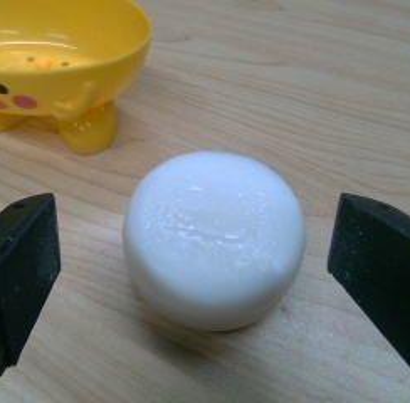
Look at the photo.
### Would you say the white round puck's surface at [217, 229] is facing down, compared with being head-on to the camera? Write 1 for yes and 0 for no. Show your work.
Normal (right, down, forward): (0.08, -0.51, -0.86)
Result: 0

